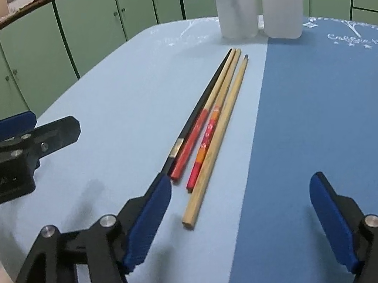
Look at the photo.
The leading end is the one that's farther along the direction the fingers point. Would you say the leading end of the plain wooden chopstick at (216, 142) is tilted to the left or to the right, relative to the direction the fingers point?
To the right
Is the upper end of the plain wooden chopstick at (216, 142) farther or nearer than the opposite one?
Farther
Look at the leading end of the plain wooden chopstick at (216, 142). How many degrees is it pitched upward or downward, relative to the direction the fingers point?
Upward by 25°
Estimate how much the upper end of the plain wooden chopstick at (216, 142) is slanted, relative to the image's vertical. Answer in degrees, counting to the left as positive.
-19
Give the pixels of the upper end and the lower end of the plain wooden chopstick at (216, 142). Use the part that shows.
(247, 55) and (187, 228)
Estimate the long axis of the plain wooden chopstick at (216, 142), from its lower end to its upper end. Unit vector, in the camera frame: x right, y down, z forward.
[0.33, -0.69, 0.64]
